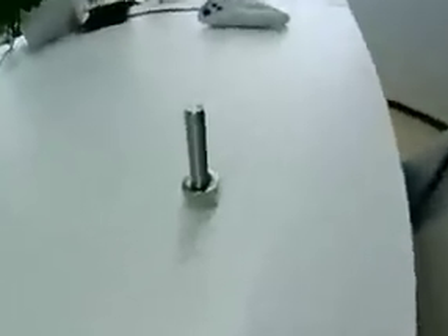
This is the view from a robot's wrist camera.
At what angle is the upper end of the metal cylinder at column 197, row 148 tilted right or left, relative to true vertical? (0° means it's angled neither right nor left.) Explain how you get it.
Ends: upper column 194, row 106; lower column 200, row 191
Axis, lower to upper (right, down, forward): (0.01, -0.78, -0.62)
Up: (-0.01, -0.78, -0.62)
Result: right by 1 degree
